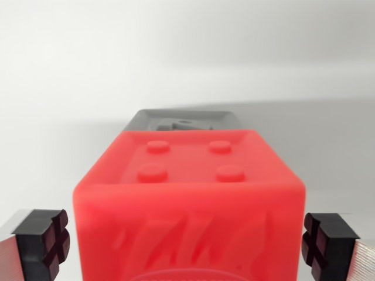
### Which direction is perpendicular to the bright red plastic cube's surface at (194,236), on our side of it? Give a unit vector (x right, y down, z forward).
(0.00, 0.27, -0.96)

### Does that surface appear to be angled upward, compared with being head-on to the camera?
Nope.

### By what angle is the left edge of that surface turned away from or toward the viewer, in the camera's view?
2 degrees toward the viewer.

